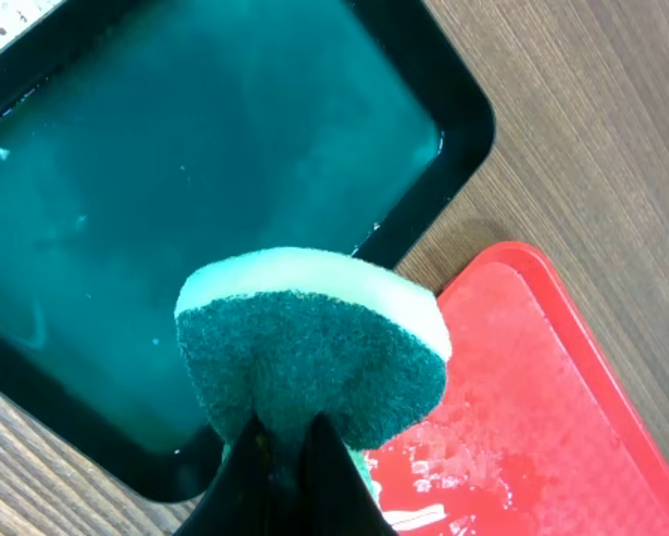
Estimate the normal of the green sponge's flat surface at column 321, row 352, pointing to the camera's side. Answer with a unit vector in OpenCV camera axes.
(0.04, 0.57, -0.82)
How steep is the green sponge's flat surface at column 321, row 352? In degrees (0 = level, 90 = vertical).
39 degrees
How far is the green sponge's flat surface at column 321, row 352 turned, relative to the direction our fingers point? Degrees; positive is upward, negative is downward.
-9
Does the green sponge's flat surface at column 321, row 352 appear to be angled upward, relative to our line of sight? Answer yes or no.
No
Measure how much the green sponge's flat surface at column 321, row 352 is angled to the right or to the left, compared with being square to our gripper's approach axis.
1 degree to the left
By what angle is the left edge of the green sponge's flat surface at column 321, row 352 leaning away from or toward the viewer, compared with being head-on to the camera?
1 degree toward the viewer
